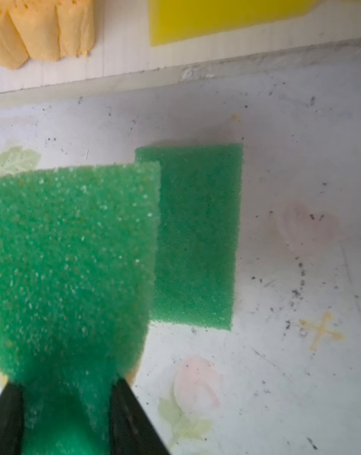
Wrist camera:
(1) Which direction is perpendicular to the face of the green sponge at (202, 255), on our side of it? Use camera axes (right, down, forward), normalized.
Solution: x=0.21, y=0.05, z=-0.98
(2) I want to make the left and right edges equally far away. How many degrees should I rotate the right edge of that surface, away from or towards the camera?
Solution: turn it towards the camera by 16 degrees
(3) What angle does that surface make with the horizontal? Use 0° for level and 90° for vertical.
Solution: 4 degrees
